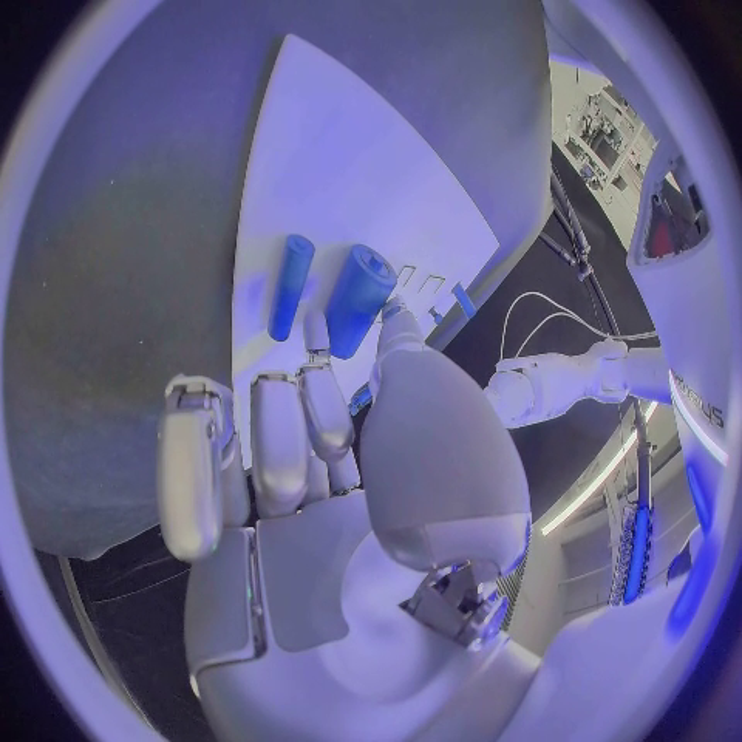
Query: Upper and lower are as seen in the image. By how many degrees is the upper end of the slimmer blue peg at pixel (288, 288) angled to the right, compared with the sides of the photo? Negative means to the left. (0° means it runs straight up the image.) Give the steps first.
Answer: Ends: upper (302, 236); lower (276, 341)
Result: 14
